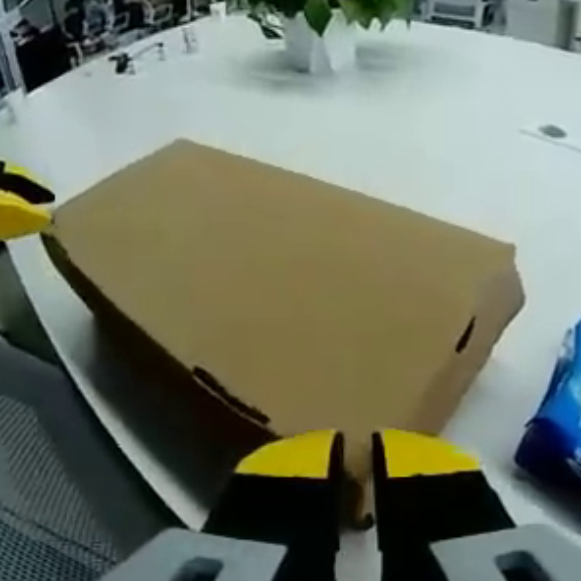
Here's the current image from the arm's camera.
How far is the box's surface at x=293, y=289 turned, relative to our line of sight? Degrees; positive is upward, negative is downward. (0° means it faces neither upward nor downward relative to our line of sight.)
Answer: 45
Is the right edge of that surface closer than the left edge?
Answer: Yep.
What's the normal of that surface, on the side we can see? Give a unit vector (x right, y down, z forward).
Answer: (-0.15, -0.70, -0.70)
